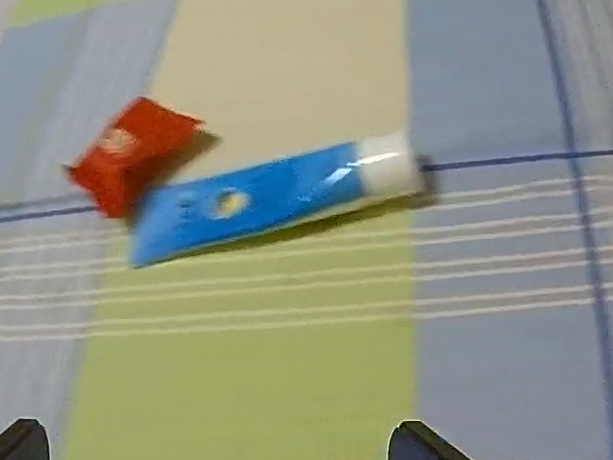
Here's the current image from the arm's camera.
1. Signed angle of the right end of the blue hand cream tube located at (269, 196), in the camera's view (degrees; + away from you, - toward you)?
-25
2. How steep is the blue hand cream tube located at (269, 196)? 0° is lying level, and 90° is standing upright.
12°
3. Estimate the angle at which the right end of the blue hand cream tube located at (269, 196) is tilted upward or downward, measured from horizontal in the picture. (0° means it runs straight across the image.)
15° up
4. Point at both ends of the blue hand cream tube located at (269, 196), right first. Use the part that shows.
(416, 157) and (123, 236)
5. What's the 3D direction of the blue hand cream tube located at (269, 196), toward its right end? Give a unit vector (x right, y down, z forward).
x=0.90, y=-0.22, z=-0.37
